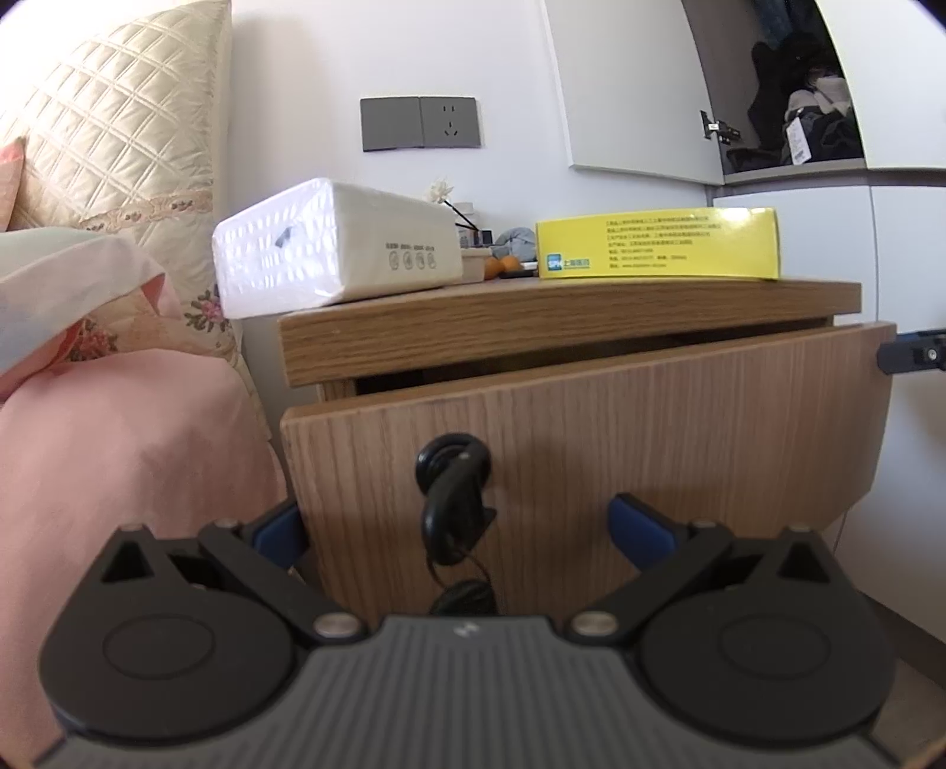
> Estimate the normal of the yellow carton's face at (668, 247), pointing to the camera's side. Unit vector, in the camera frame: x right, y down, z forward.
[-0.66, 0.24, -0.71]
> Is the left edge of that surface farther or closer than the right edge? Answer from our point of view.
farther
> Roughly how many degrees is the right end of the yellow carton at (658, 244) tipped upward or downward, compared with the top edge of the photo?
upward by 2°
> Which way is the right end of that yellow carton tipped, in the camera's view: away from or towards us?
towards us
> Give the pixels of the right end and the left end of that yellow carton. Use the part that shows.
(778, 244) and (537, 252)
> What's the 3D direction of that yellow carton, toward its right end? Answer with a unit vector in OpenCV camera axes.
[0.75, 0.09, -0.66]
